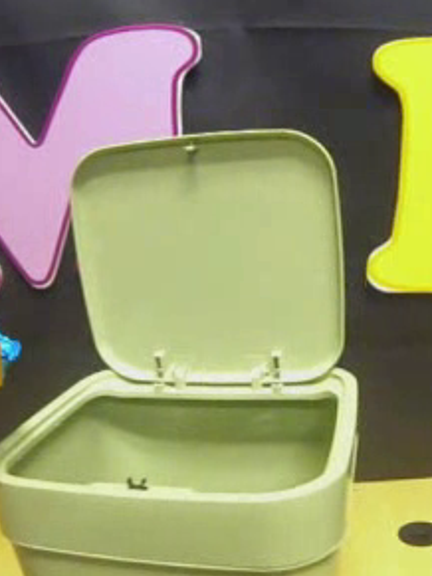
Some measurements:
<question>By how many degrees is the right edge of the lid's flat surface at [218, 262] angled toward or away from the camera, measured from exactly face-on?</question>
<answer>17 degrees toward the camera.</answer>
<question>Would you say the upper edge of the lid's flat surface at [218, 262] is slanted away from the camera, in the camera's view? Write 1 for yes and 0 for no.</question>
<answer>0</answer>
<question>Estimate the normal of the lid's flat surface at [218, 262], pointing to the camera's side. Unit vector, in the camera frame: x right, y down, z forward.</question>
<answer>(-0.29, 0.26, -0.92)</answer>
